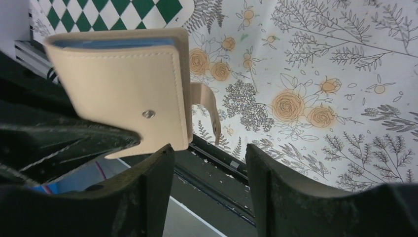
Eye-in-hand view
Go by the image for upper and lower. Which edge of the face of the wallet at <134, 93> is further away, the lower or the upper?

lower

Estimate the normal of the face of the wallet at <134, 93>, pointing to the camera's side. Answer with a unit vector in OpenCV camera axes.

[0.06, 0.73, -0.68]

